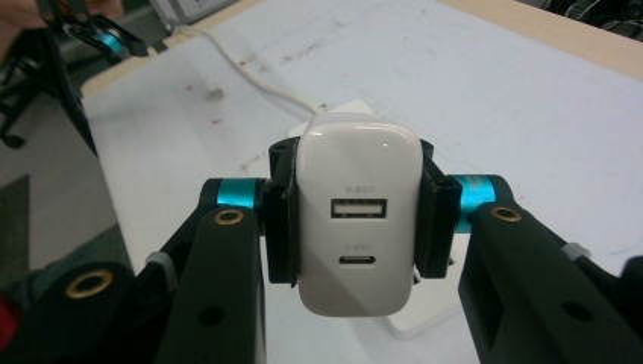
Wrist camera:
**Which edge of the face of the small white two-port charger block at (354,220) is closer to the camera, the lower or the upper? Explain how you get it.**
Normal (right, down, forward): (-0.03, 0.24, -0.97)
Result: Upper

